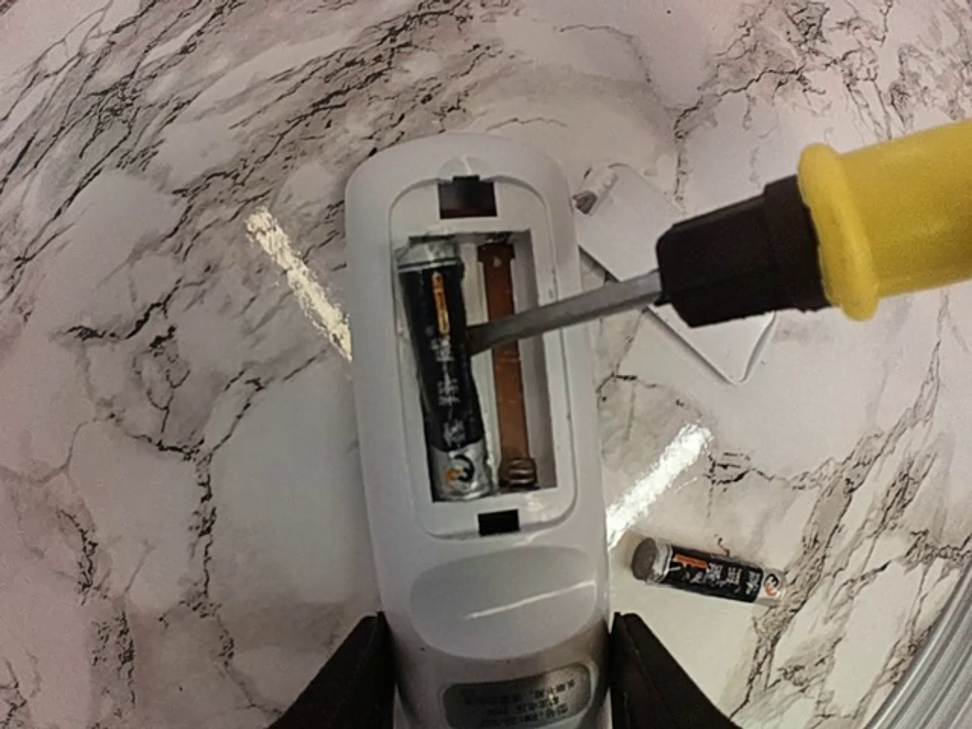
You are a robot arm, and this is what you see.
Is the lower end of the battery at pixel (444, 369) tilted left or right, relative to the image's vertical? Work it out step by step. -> Ends: lower (471, 499); upper (420, 239)
Result: Right
